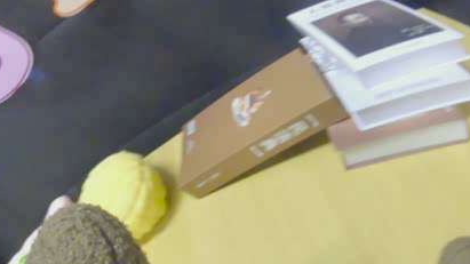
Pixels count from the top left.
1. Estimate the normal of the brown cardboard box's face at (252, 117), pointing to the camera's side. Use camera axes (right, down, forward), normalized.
[-0.67, -0.58, -0.46]
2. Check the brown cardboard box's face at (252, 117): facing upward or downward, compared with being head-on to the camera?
Upward
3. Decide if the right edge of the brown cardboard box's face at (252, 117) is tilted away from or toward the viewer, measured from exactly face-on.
Toward the viewer
